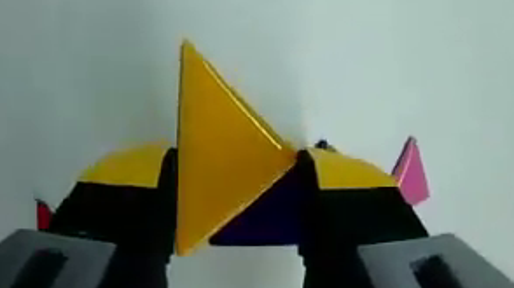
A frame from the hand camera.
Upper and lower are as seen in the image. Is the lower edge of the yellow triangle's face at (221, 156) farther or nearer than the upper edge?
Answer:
Farther
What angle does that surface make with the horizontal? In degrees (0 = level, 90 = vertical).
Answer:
0 degrees
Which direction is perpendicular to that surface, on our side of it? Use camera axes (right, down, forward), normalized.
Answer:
[0.07, 0.12, -0.99]
